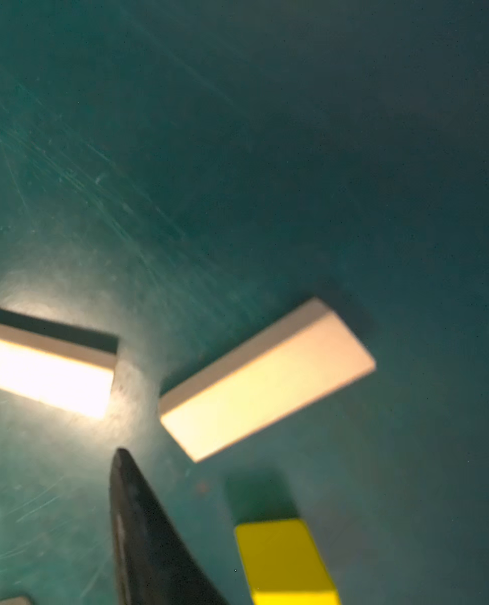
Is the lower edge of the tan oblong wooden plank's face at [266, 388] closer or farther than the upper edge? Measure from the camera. farther
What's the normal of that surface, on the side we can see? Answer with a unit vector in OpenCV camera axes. x=0.20, y=0.32, z=-0.93
